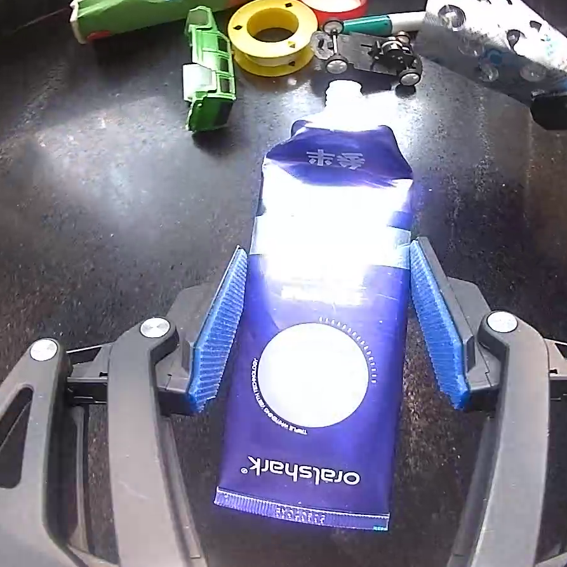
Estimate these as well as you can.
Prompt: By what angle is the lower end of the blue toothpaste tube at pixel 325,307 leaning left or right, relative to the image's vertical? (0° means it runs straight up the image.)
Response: Left by 6°

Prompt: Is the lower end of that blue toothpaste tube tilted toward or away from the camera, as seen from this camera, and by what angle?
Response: Toward by 6°

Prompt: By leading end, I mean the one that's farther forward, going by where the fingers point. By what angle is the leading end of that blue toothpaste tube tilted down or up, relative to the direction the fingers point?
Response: Up by 48°

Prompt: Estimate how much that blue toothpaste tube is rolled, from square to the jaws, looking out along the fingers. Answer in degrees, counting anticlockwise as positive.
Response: -7

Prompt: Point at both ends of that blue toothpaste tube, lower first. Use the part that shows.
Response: 301,526 and 345,81

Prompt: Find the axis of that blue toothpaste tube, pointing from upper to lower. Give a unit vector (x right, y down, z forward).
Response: (-0.13, 0.98, -0.12)

